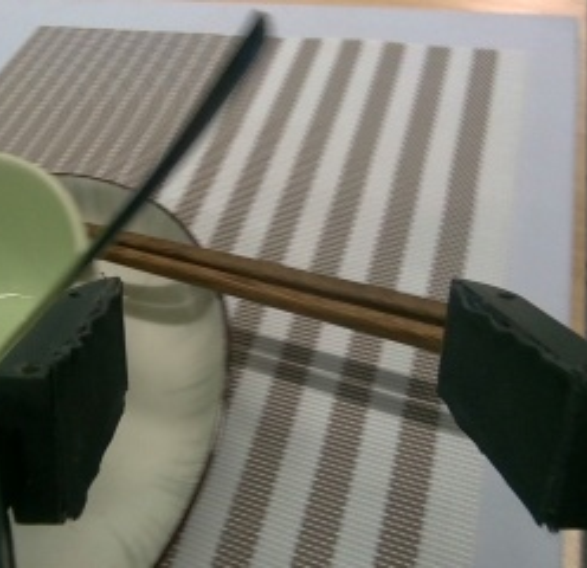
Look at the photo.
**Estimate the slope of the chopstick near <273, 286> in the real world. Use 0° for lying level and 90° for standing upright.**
0°

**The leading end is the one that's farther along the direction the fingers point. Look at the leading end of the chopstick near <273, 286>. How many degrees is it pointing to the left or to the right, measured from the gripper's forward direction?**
67° left

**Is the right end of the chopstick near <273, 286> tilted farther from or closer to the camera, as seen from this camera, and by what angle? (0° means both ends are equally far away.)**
17° closer

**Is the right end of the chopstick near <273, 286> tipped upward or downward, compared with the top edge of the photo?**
down

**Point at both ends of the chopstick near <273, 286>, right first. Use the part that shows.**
<445, 329> and <107, 244>

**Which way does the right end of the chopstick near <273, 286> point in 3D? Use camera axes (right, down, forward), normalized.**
[0.95, 0.23, -0.22]

